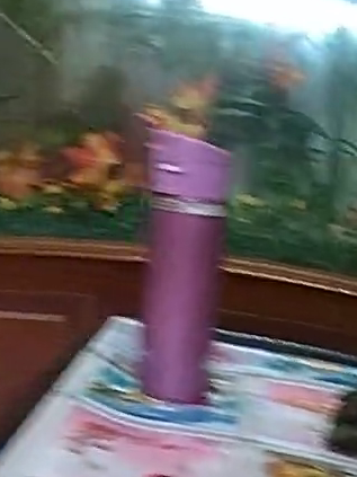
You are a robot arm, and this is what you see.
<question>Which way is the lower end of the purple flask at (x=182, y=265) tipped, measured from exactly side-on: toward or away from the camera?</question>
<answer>Away from the camera</answer>
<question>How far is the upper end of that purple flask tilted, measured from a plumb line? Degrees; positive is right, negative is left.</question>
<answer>-2</answer>
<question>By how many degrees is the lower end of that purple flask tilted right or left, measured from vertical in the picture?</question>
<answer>4 degrees left</answer>
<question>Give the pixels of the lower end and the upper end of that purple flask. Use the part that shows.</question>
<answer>(x=170, y=401) and (x=191, y=132)</answer>
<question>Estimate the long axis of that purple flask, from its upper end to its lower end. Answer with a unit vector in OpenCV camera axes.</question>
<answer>x=-0.08, y=0.99, z=0.15</answer>
